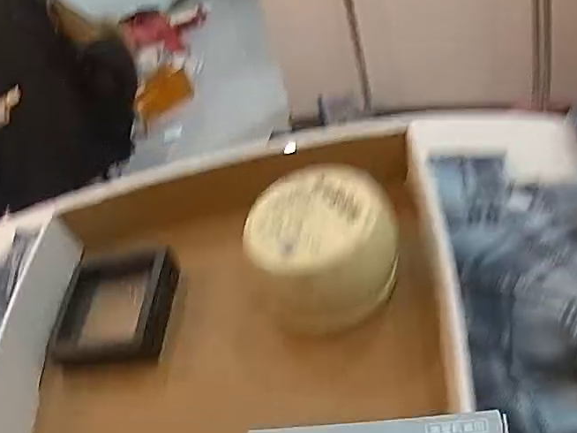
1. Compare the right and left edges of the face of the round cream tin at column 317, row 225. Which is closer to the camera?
Right
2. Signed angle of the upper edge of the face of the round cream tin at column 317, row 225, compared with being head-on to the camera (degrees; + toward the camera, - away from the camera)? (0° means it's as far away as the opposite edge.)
-45
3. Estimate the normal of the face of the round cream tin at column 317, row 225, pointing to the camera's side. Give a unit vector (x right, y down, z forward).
x=-0.29, y=-0.69, z=-0.66
